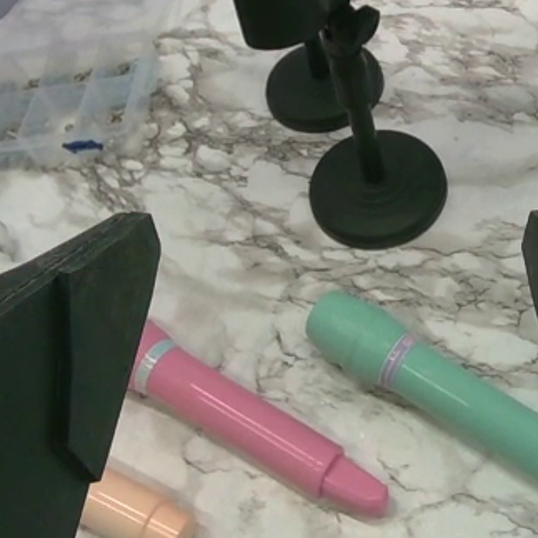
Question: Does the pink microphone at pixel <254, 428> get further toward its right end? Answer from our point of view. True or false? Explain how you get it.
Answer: Ends: right <386, 507>; left <126, 350>
Axis, left to right (right, down, forward): (0.81, 0.40, -0.42)
Result: false

